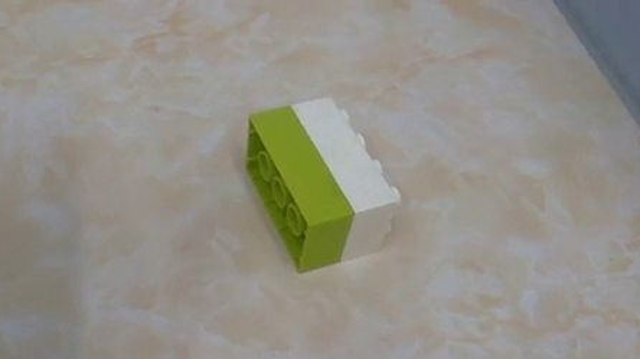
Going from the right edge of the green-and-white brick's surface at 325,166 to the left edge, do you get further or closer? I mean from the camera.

closer

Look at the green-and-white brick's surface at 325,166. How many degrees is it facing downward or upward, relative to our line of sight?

up by 45 degrees

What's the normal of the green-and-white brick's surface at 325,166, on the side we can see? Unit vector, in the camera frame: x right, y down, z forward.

[0.16, -0.68, -0.71]

